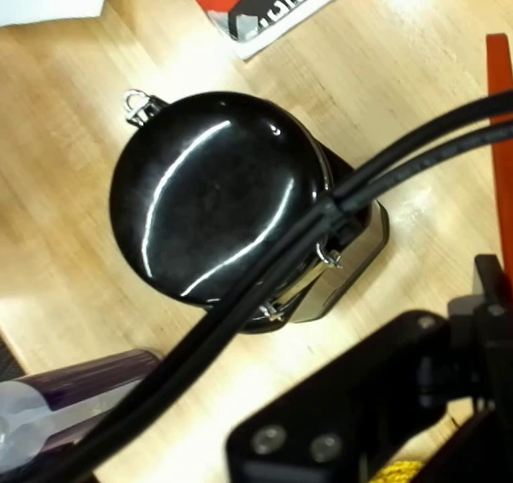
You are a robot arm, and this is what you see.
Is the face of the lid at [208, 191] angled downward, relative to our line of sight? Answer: No
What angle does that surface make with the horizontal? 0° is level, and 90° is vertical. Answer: 5°
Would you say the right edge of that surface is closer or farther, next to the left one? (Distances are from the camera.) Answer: Closer
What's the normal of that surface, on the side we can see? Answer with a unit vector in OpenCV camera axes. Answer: x=-0.27, y=-0.09, z=-0.96
